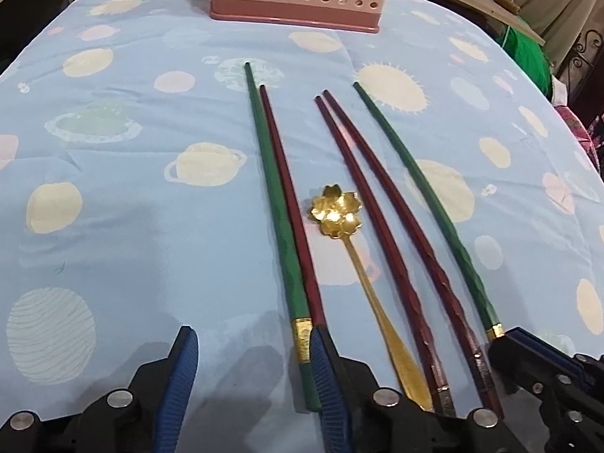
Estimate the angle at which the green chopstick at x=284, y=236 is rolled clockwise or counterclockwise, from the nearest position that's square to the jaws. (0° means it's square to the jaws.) CCW by 9°
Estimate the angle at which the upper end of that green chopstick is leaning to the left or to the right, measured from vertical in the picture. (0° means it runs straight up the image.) left by 11°
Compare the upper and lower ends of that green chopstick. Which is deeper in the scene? upper
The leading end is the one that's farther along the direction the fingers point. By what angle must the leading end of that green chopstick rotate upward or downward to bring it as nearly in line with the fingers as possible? turn it down by 45°
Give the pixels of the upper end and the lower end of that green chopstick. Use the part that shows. x=247, y=62 and x=314, y=412
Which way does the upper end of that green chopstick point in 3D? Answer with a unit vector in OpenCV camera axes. (-0.19, -0.84, 0.51)
